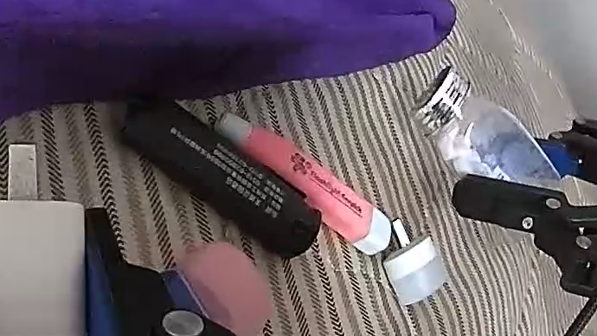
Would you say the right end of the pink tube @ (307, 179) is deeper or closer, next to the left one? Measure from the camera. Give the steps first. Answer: Ends: right (386, 246); left (224, 113)
Axis, left to right (right, down, forward): x=0.73, y=0.57, z=0.39
Result: deeper
